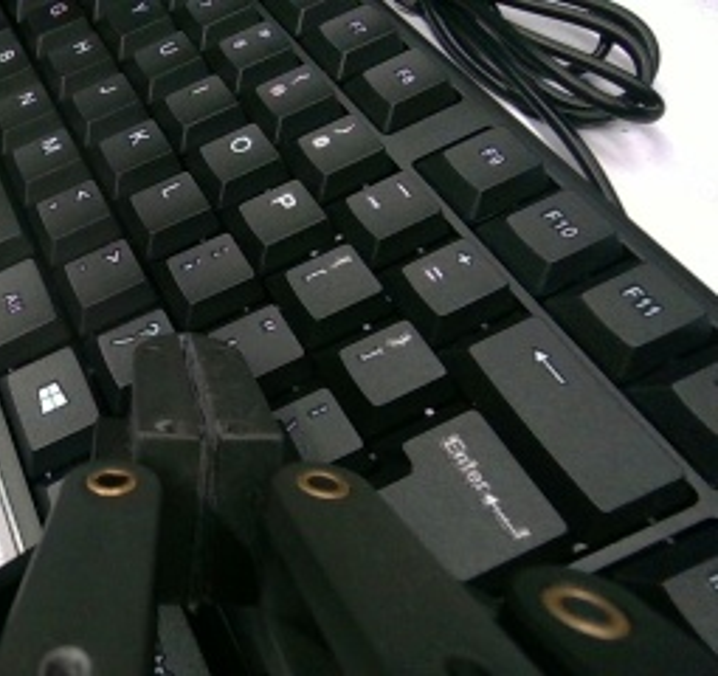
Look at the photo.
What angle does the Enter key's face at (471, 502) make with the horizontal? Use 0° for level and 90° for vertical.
1 degree.
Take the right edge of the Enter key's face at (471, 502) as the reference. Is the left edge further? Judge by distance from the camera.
No.
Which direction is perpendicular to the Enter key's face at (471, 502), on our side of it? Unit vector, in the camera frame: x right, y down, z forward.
[0.14, -0.44, -0.89]
